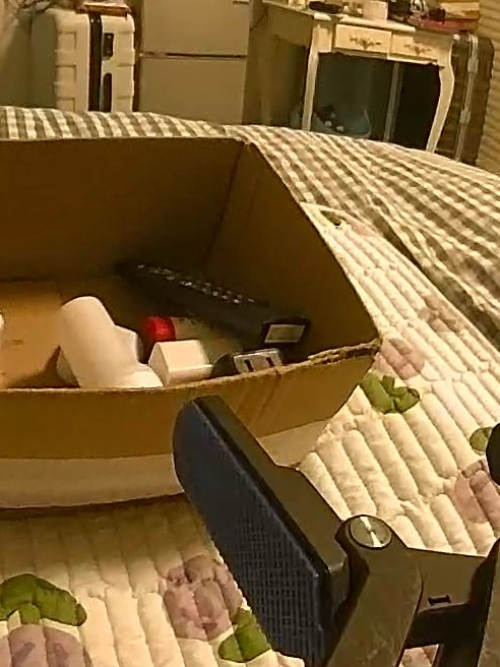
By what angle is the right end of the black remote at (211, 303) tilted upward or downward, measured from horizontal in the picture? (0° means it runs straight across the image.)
23° downward
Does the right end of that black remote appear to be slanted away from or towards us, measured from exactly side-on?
towards us
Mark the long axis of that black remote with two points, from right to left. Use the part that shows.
(302, 342) and (119, 264)
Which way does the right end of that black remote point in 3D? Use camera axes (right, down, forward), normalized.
(0.70, 0.31, -0.65)
